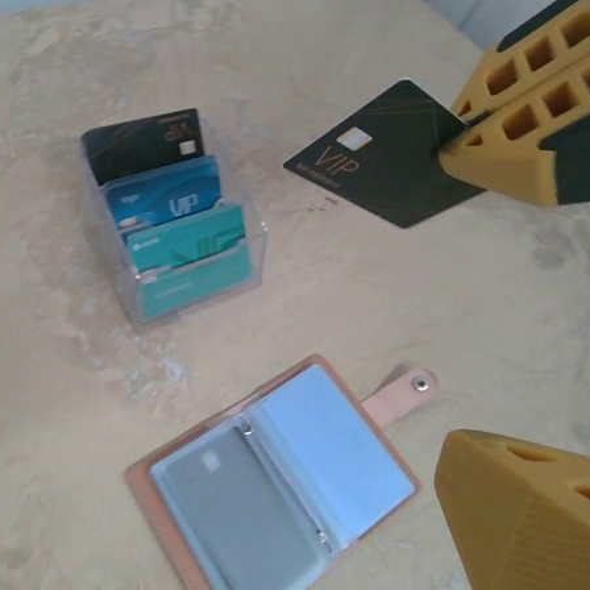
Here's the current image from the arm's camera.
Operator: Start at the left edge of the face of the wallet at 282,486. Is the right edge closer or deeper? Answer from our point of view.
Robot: deeper
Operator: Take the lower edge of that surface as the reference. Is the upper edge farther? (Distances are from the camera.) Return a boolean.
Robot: true
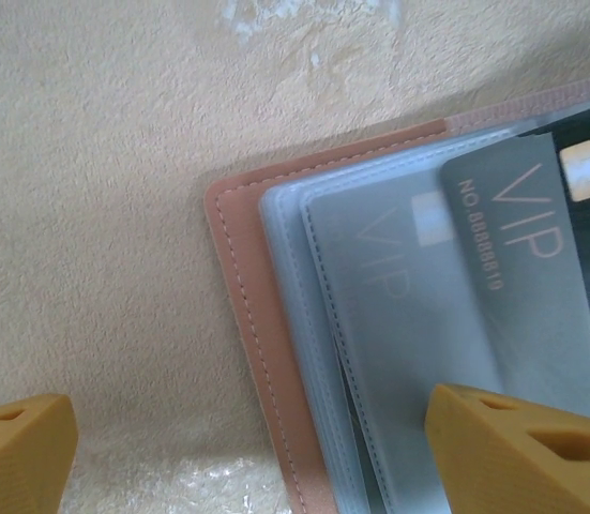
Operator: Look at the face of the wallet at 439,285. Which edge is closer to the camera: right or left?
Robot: left
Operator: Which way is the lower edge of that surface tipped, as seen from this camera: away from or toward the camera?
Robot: away
